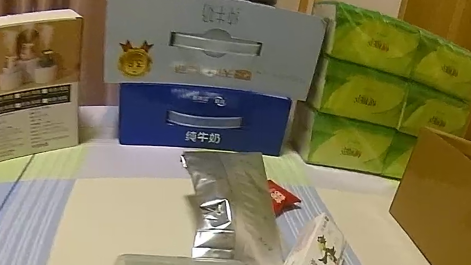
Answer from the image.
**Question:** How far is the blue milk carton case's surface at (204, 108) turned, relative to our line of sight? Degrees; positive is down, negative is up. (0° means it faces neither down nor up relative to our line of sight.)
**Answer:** 15

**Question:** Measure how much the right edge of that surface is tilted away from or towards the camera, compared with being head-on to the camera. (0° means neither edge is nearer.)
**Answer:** 6° away.

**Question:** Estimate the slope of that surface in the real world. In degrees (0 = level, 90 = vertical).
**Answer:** 88°.

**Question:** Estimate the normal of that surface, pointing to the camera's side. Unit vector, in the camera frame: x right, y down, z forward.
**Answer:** [0.17, 0.32, -0.93]

